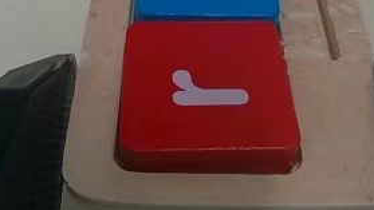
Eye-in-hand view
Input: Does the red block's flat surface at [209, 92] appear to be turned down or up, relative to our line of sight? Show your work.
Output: Normal (right, down, forward): x=-0.03, y=-0.60, z=-0.80
Result: up
